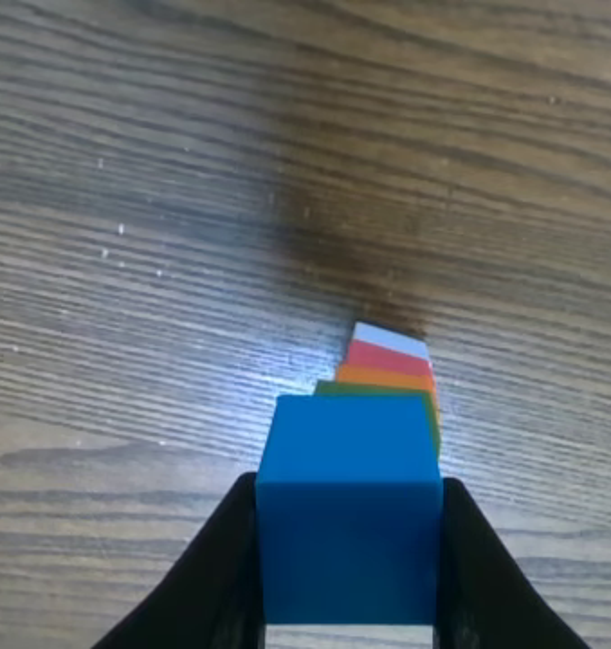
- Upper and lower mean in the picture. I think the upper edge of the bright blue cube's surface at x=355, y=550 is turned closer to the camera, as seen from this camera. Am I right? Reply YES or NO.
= YES
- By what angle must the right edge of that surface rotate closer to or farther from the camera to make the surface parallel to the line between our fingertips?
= Turn it closer to the camera by 4 degrees.
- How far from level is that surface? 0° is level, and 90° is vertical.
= 2 degrees.
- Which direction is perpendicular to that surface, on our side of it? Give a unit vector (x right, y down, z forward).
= [-0.08, 0.20, -0.98]
